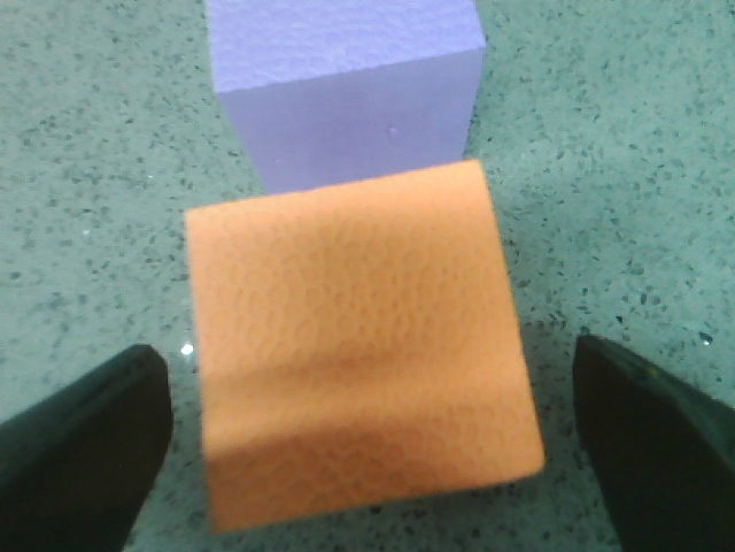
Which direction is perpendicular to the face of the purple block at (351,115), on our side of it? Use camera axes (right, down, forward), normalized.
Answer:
x=0.15, y=0.94, z=-0.32
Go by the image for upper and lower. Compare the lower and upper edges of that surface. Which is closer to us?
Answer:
the upper edge
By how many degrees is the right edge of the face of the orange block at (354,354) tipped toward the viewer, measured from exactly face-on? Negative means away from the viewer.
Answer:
7
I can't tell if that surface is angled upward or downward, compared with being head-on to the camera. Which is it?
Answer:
up
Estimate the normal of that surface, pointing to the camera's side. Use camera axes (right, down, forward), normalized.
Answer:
x=-0.09, y=-0.32, z=-0.94
